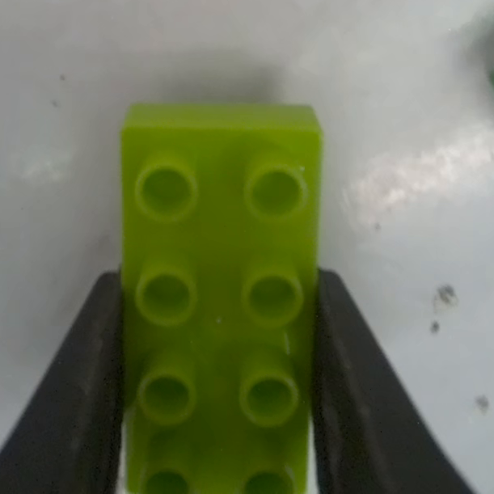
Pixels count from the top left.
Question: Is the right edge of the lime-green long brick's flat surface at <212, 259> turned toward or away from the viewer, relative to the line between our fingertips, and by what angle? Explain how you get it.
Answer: Normal (right, down, forward): [0.03, 0.47, -0.88]
Line between the fingertips: [1.00, -0.01, 0.04]
Result: toward the viewer by 1 degree

